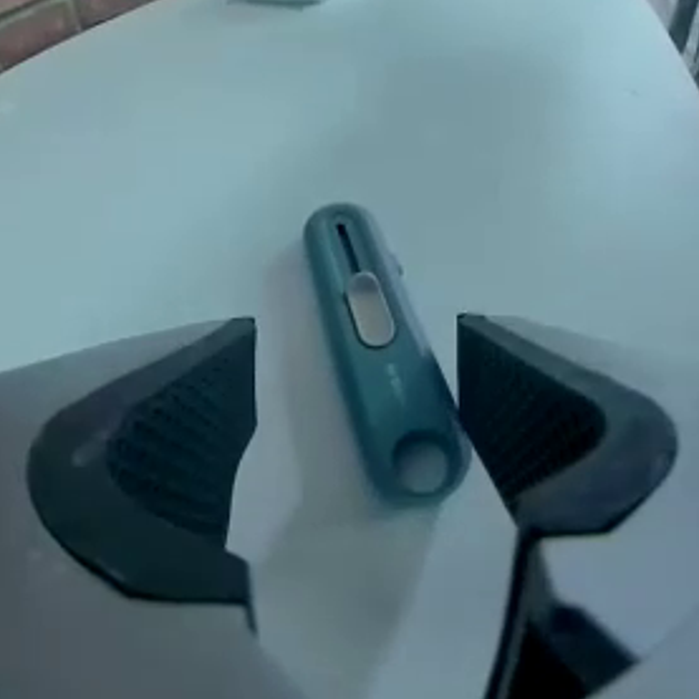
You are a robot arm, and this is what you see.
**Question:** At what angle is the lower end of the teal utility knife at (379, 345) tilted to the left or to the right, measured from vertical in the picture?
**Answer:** Right by 20°.

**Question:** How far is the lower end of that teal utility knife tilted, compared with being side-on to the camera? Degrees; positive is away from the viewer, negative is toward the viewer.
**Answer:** -21

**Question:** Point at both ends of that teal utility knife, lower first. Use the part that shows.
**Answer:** (437, 501) and (330, 204)

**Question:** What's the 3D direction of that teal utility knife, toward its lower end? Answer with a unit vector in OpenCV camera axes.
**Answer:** x=0.28, y=0.91, z=-0.32

